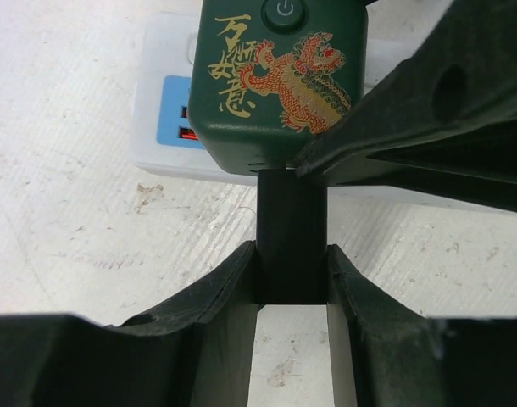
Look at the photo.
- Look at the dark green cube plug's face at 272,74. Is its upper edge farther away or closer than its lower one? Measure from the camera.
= Farther away.
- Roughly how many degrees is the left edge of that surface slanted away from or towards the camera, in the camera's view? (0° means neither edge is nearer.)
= 3 degrees away.
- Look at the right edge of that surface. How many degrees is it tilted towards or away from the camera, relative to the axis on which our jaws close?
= 2 degrees away.
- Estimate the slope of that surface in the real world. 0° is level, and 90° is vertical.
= 10 degrees.
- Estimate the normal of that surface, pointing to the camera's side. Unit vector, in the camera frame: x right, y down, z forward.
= (-0.10, -0.10, -0.99)
